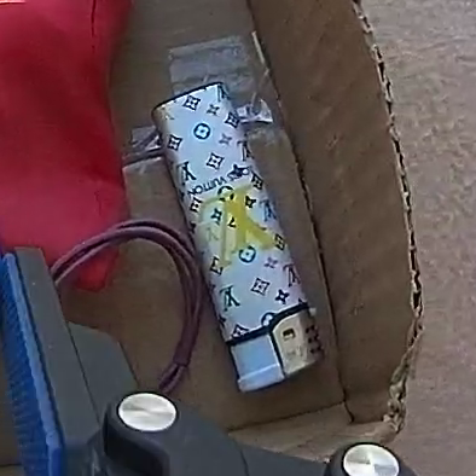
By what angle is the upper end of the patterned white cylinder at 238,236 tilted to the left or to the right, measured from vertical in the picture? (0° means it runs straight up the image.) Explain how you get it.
Ends: upper 184,91; lower 284,382
Result: To the left by 19°
